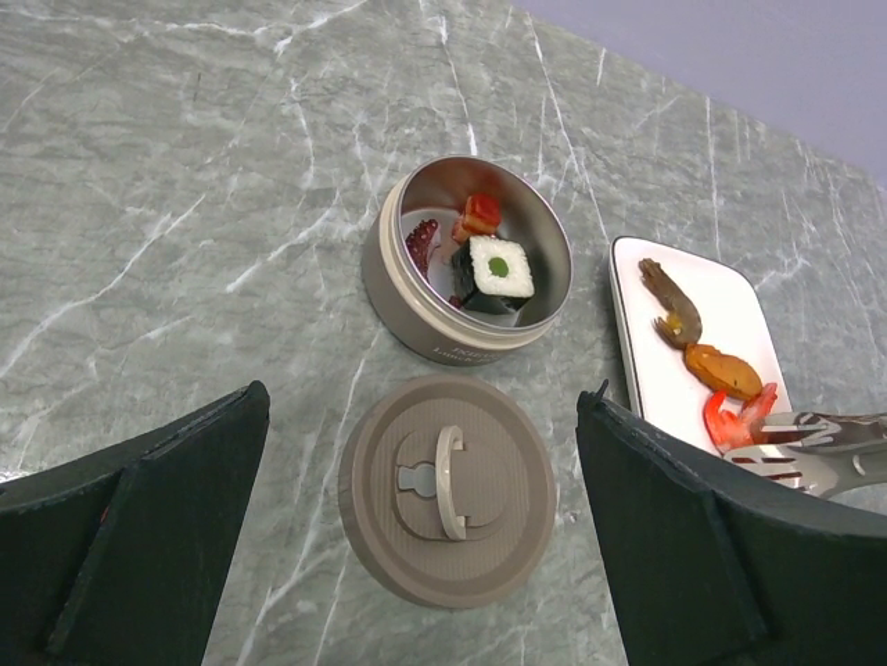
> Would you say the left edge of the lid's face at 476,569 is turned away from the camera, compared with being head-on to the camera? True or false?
False
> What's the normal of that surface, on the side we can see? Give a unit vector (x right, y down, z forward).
(0.44, -0.36, -0.82)
